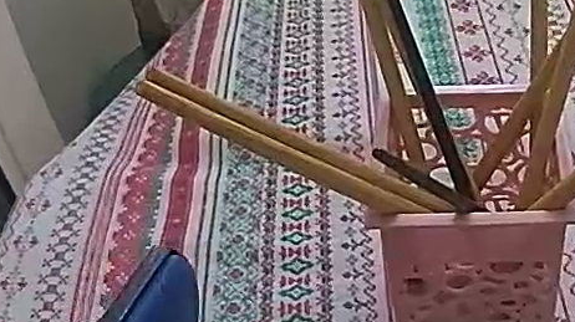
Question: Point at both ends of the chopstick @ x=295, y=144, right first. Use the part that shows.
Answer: x=446, y=212 and x=146, y=72

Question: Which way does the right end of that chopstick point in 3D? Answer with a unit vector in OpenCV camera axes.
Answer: [0.65, 0.28, 0.71]

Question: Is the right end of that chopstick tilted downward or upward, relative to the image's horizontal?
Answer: downward

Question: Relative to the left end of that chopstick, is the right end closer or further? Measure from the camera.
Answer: further

